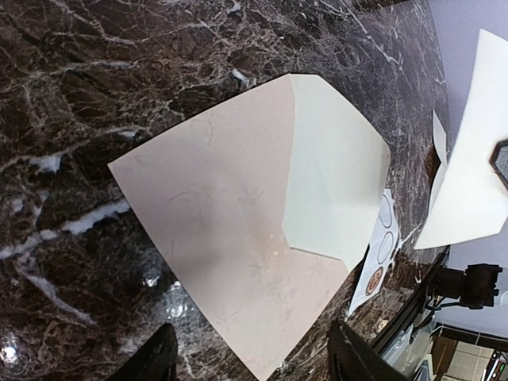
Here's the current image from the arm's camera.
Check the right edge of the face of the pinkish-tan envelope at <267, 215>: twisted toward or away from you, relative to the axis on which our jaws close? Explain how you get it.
Normal (right, down, forward): [0.64, 0.05, -0.76]
Line between the fingertips: [1.00, -0.02, 0.01]
Result: away
